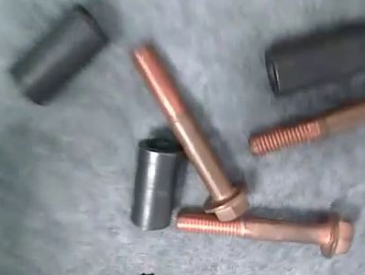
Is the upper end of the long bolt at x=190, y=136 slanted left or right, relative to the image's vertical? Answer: Left
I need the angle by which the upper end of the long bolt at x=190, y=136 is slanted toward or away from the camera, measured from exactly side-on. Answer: 8 degrees toward
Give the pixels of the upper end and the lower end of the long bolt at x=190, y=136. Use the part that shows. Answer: x=139, y=47 and x=236, y=218
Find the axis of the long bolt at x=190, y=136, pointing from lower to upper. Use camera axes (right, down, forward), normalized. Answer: [-0.50, -0.86, -0.12]
